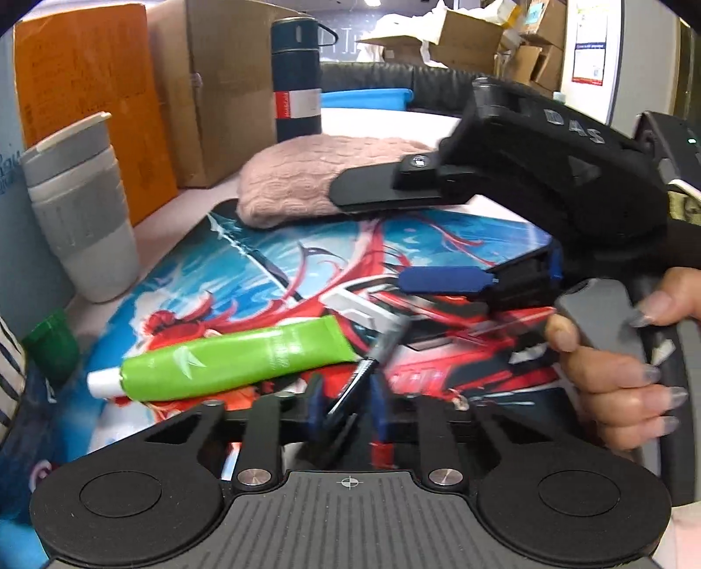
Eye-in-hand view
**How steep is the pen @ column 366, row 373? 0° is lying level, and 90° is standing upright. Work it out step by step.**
Ends: lower column 324, row 429; upper column 407, row 315
Axis, upper to lower (right, down, forward): [-0.49, 0.45, -0.75]
Up: [0.00, -0.78, -0.62]
Result: 6°

